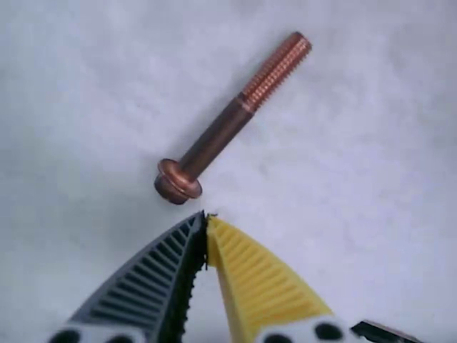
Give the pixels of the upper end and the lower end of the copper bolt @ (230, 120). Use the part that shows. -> (304, 36) and (162, 197)
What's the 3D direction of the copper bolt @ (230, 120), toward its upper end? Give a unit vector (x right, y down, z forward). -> (0.66, -0.70, -0.28)
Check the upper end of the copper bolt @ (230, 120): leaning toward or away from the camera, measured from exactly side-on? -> Toward
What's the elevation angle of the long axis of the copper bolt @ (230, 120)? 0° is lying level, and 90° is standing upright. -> 2°
